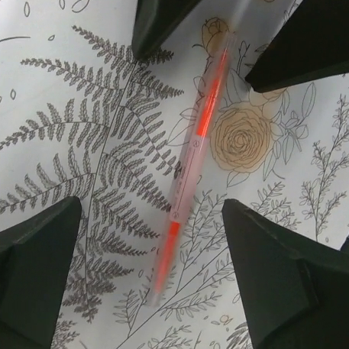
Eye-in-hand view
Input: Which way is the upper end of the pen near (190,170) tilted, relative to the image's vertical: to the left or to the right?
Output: to the right
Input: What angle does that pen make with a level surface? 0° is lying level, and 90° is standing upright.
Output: 0 degrees
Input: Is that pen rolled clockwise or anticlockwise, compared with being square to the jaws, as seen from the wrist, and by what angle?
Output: 19 degrees clockwise
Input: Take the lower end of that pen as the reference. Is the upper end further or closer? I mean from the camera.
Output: closer
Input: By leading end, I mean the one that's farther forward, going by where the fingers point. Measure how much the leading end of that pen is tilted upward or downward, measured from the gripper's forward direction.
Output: 49 degrees upward
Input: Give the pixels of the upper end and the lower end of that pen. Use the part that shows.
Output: (229,33) and (151,304)
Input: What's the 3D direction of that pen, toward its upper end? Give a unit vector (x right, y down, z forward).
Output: [0.26, -0.95, -0.16]
